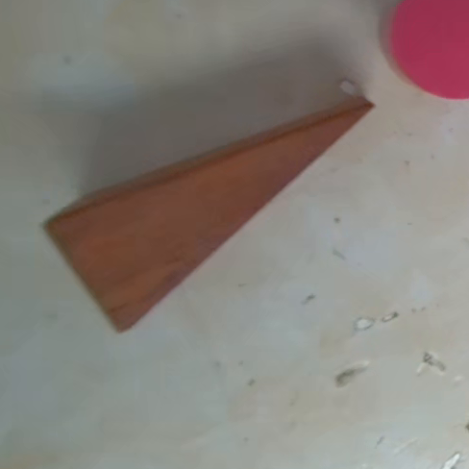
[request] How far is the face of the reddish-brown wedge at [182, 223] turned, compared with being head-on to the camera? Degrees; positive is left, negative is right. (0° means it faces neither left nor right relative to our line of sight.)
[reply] 7
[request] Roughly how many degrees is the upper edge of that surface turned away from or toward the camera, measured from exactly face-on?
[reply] 9° toward the camera.
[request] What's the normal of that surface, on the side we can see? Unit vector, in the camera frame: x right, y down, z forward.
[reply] (-0.08, 0.18, -0.98)
